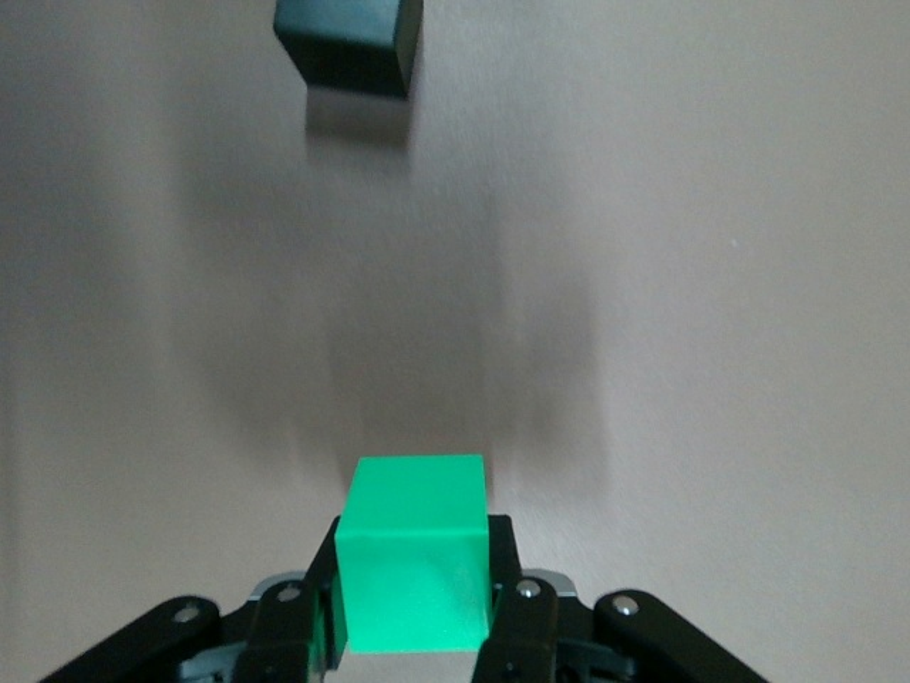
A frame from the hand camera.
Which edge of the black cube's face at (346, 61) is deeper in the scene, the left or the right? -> left
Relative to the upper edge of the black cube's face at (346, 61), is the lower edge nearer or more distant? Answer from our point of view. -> more distant
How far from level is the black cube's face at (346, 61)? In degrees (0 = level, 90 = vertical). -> 87°
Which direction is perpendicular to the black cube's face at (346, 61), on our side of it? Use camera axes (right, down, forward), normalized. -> x=-0.14, y=0.99, z=0.05
